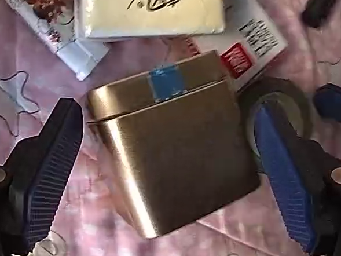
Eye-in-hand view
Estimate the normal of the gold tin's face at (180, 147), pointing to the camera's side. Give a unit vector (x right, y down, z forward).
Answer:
[0.32, 0.03, -0.95]
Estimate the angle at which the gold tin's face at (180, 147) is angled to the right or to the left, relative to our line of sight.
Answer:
To the right by 20 degrees
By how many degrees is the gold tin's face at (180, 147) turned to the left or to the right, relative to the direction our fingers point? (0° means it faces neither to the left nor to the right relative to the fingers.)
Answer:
To the right by 20 degrees
